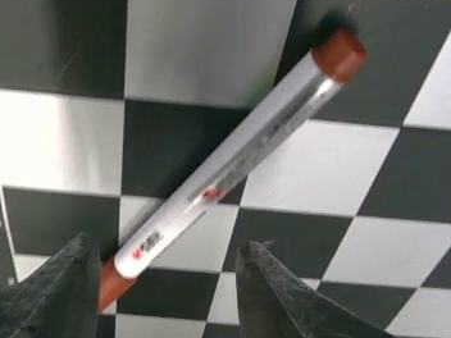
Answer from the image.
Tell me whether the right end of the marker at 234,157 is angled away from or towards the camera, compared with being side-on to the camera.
Towards the camera.
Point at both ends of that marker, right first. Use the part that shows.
358,34 and 117,273
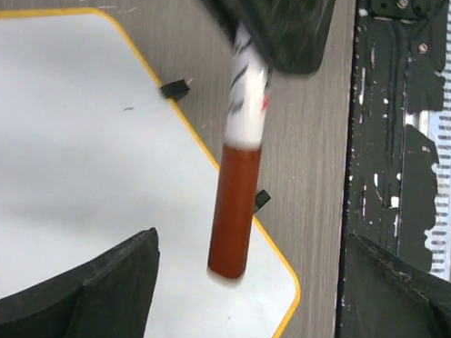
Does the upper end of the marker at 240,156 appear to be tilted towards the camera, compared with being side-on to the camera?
Yes.
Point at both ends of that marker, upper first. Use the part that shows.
258,28 and 224,278
